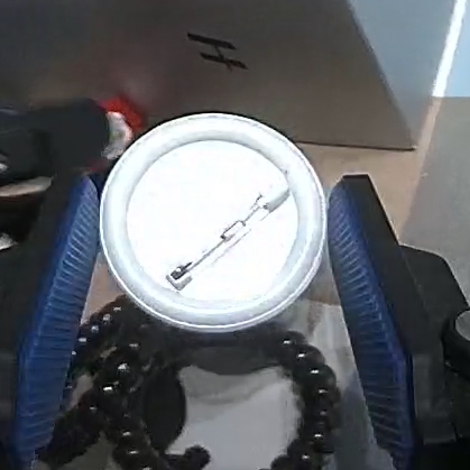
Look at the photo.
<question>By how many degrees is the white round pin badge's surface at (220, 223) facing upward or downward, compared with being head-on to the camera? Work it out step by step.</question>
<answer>Normal (right, down, forward): [0.03, -0.16, -0.99]
Result: Up by 10°.</answer>
